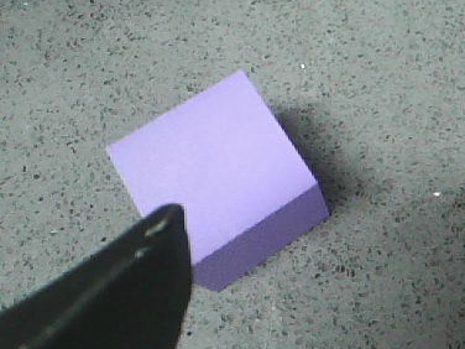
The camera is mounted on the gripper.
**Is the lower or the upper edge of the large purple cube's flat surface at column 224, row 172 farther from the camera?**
upper

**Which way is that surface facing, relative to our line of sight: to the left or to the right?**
left

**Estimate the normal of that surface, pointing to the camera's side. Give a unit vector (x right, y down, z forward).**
(-0.21, -0.26, -0.94)

